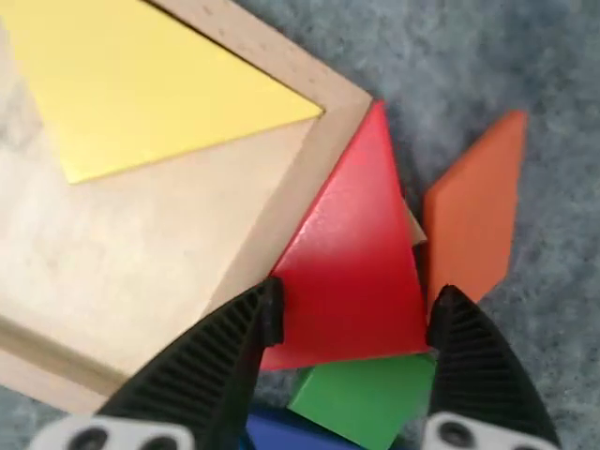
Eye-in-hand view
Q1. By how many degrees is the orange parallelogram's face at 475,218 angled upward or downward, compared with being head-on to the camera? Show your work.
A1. Normal (right, down, forward): x=0.11, y=0.21, z=-0.97
Result: Downward by 13°

